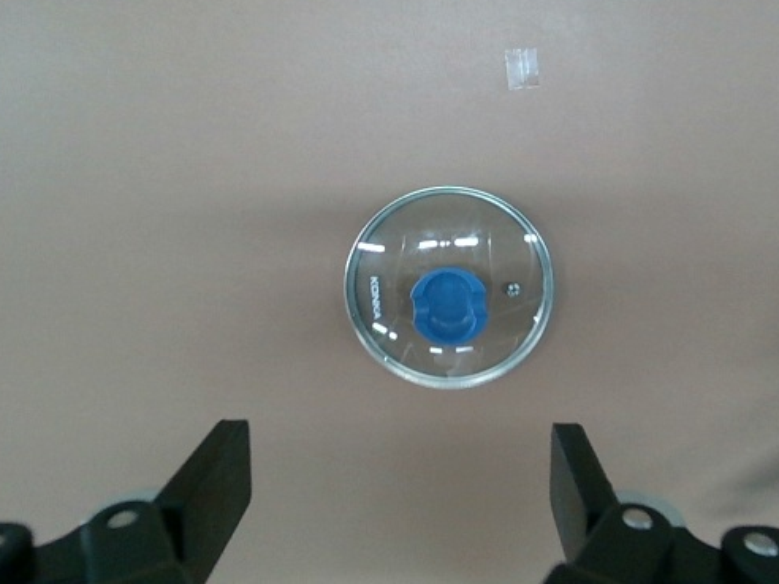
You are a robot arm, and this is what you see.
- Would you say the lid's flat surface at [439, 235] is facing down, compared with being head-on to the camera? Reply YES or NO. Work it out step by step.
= Normal (right, down, forward): [-0.11, 0.28, -0.95]
Result: YES
